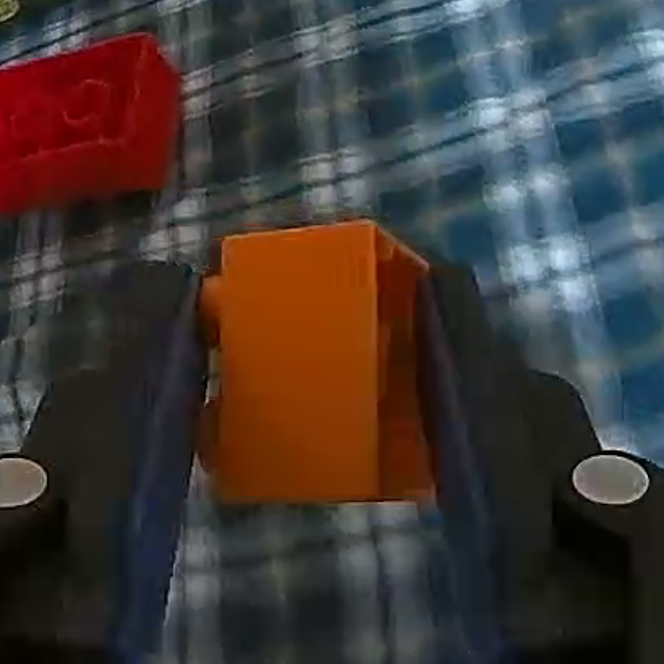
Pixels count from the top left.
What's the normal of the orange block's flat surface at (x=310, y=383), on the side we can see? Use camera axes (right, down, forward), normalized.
x=-0.24, y=-0.06, z=-0.97
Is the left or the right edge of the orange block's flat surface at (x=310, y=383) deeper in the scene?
Left.
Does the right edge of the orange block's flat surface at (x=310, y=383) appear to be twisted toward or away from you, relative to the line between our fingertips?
Toward.
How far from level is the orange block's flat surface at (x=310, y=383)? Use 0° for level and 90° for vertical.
21 degrees.
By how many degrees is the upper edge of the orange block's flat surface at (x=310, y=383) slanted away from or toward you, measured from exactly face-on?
Away by 1 degree.
